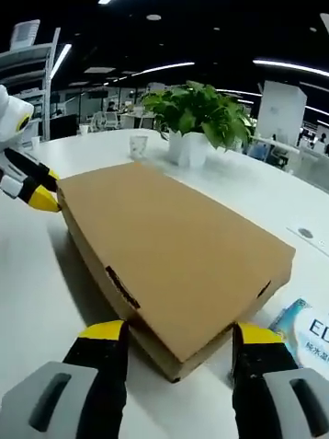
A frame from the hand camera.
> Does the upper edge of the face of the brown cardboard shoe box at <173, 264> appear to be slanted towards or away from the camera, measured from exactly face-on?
away
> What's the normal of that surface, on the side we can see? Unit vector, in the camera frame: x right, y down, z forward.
[0.03, -0.82, -0.57]
